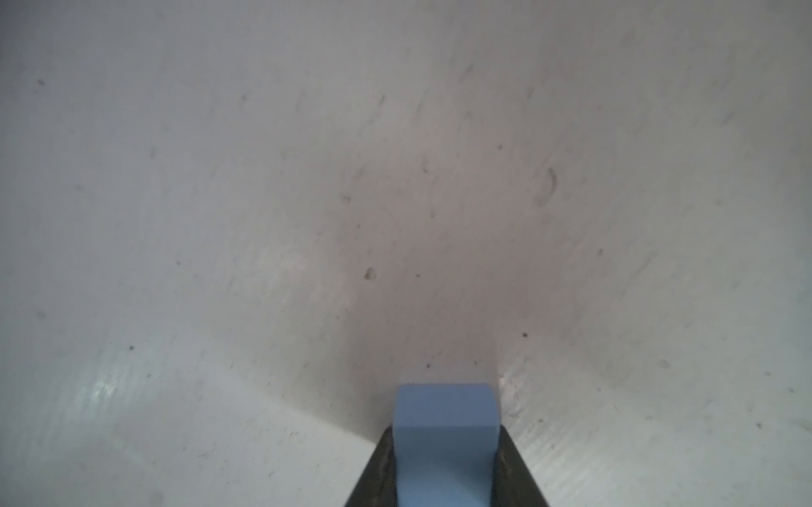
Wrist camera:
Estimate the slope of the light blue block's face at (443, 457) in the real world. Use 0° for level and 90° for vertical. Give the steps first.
Normal (right, down, forward): (-0.05, 0.25, -0.97)
Up: (-0.04, 0.32, -0.95)
Result: 4°
